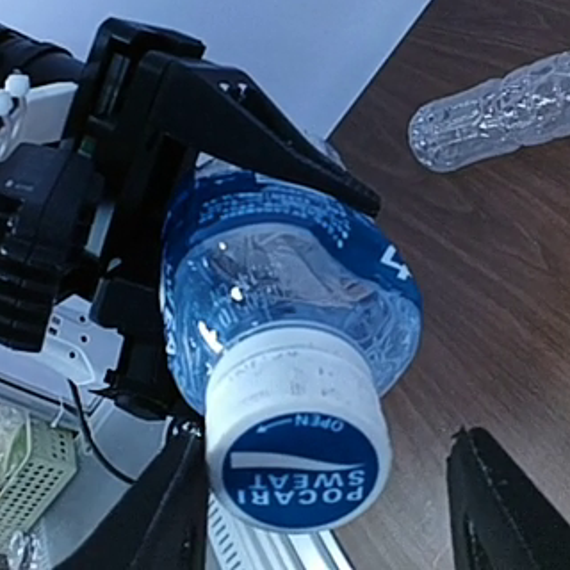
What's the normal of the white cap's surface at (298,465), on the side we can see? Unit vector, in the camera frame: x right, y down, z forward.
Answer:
[0.05, 0.35, -0.93]
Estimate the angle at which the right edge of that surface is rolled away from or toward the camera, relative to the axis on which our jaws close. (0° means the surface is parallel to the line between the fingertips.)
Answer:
away by 7°
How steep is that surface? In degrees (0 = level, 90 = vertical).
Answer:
67°
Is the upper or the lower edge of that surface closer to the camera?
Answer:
upper
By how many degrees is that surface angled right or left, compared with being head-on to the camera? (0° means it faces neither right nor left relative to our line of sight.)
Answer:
right by 6°
